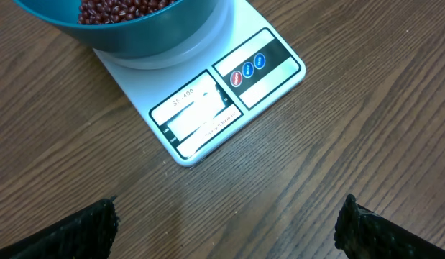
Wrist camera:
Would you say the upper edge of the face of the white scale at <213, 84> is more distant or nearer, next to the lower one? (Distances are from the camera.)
More distant.

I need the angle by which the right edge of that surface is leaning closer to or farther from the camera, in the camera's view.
Closer to the camera by 3 degrees.

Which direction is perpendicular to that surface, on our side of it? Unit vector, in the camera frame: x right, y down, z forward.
[-0.01, -0.18, -0.98]

